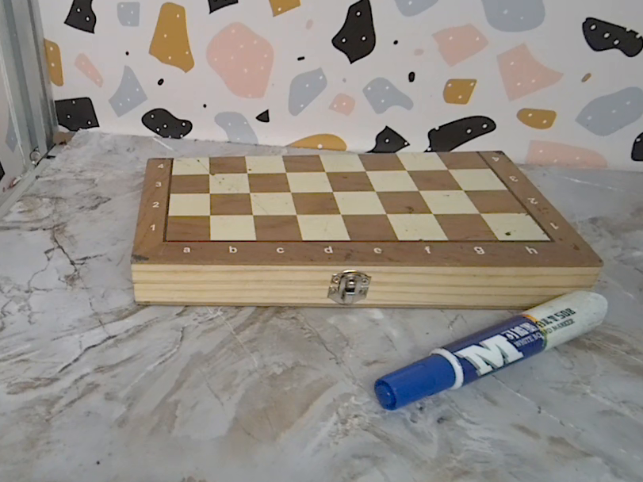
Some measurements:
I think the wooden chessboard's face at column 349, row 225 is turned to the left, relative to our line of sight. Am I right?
no
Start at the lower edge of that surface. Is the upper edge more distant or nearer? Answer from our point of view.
more distant
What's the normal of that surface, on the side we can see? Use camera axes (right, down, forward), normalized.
[0.13, -0.82, -0.56]
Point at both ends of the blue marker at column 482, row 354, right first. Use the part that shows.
column 605, row 300 and column 378, row 399
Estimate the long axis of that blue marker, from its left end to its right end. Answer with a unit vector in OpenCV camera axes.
[0.81, -0.28, 0.52]
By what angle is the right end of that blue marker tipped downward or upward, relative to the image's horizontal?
23° up
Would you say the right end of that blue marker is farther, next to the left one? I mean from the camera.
yes
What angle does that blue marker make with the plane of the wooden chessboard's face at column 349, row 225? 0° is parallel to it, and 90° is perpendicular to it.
2°
